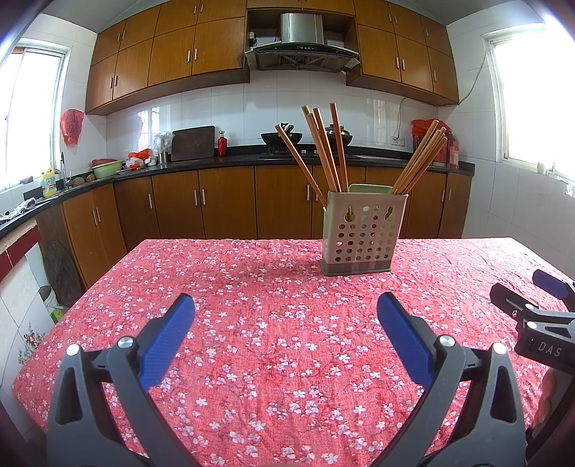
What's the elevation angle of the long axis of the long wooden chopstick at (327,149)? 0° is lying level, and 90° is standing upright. 60°
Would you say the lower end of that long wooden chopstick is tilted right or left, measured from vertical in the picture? Right
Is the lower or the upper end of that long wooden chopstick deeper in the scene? The lower end
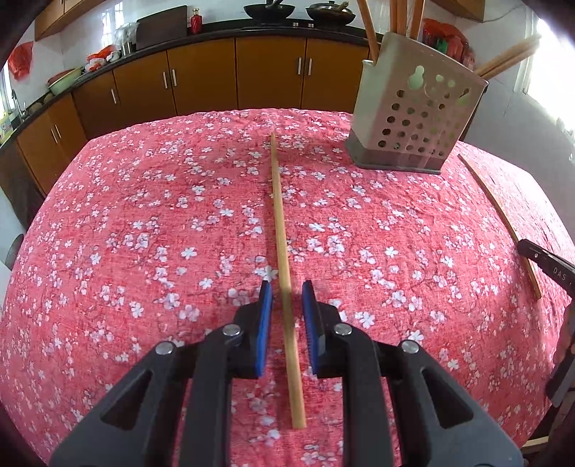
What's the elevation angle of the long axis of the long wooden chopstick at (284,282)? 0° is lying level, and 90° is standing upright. 0°
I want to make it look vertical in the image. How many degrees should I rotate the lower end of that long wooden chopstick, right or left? Turn it 5° left
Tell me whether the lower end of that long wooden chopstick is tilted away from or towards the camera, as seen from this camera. Towards the camera
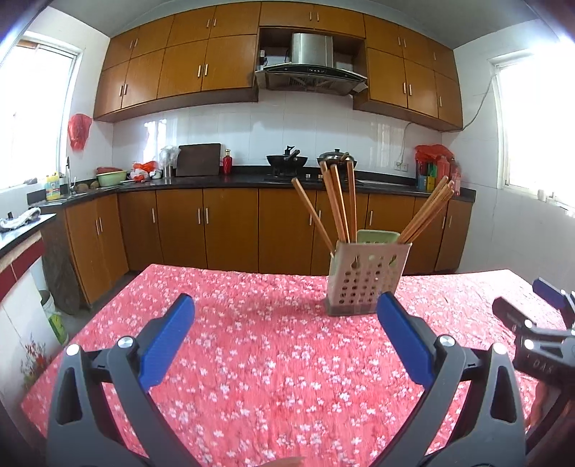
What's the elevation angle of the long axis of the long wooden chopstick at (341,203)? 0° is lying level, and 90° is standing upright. 61°
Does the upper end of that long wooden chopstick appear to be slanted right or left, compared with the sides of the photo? Left
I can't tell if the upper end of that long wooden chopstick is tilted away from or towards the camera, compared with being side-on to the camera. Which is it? Towards the camera
